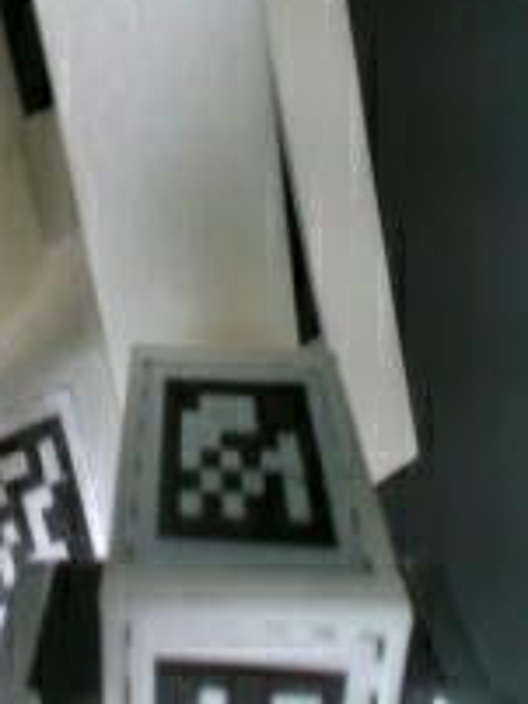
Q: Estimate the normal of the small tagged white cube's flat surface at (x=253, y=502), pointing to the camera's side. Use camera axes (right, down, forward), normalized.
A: x=0.11, y=-0.85, z=-0.51
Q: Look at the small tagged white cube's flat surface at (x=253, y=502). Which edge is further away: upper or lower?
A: The upper edge
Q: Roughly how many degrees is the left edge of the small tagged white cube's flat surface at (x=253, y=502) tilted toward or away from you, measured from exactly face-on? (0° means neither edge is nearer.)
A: 9° toward me
